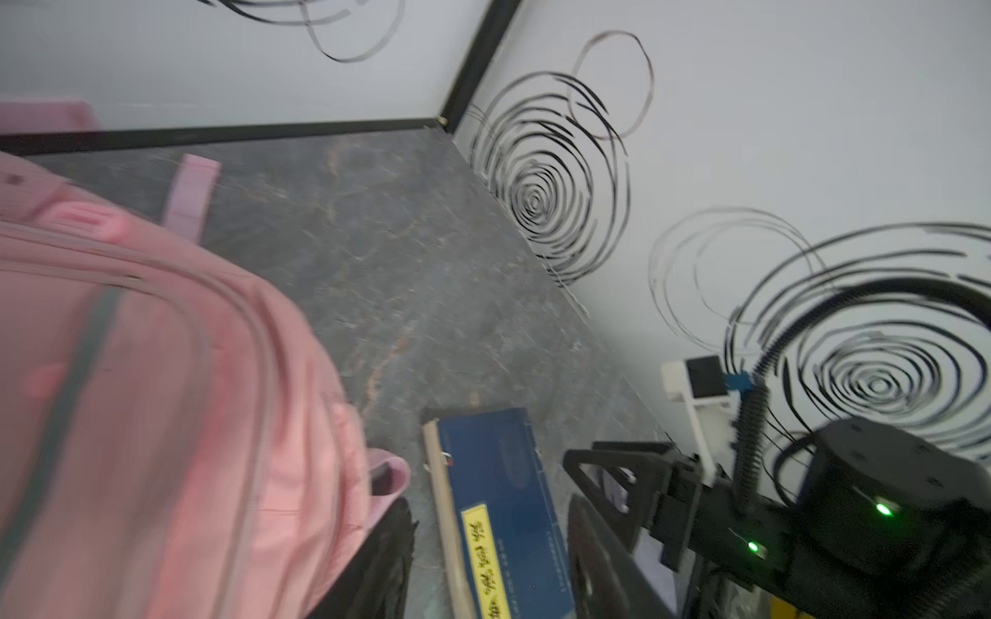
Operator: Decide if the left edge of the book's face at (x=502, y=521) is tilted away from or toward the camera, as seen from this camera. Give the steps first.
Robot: Normal (right, down, forward): x=0.60, y=-0.48, z=-0.64
Result: toward
